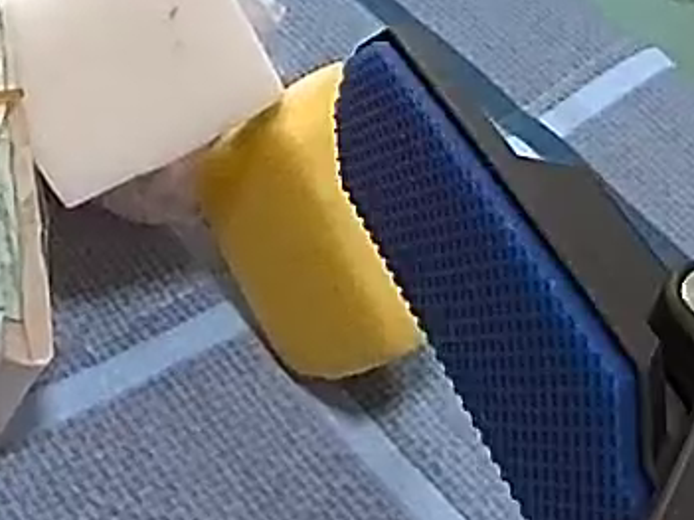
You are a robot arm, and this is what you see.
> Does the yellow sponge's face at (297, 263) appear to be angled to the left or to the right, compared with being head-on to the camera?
Left
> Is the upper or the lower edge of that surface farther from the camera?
Lower
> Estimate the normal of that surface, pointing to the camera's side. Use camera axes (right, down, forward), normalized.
[-0.64, 0.45, -0.62]
